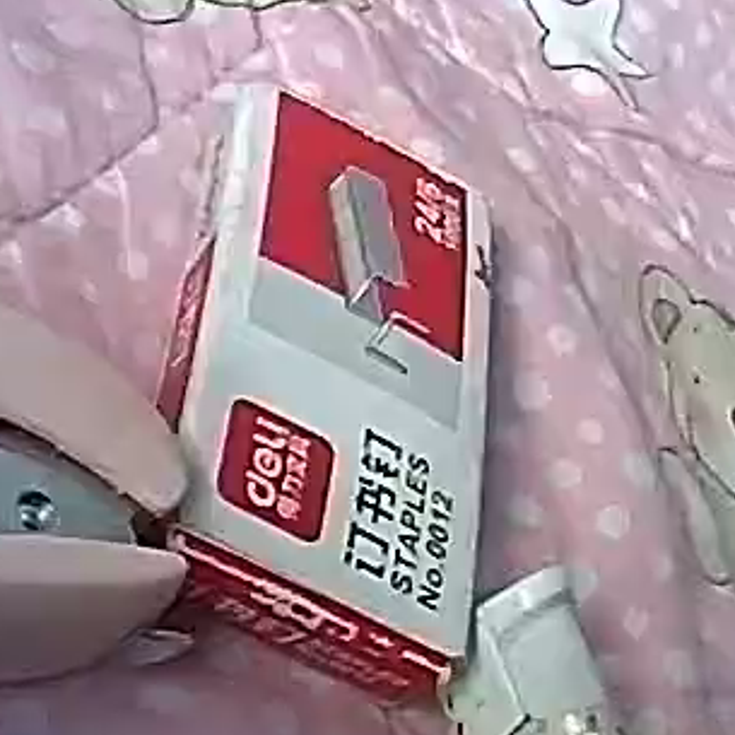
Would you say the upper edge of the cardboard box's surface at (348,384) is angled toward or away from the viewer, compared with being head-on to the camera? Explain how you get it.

Normal (right, down, forward): x=0.55, y=-0.50, z=-0.67
Result: Away

